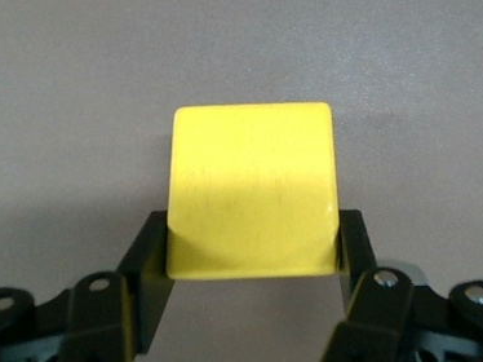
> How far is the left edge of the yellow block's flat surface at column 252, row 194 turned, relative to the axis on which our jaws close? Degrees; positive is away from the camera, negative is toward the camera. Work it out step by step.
Normal (right, down, forward): [-0.11, -0.10, -0.99]
Line between the fingertips: [1.00, 0.00, -0.09]
Result: 2
